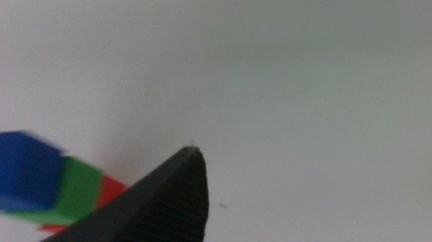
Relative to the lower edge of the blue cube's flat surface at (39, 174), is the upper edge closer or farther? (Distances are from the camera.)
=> farther
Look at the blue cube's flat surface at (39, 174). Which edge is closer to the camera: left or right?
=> left
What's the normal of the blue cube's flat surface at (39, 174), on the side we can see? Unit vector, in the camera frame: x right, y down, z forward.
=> x=0.88, y=-0.19, z=-0.43
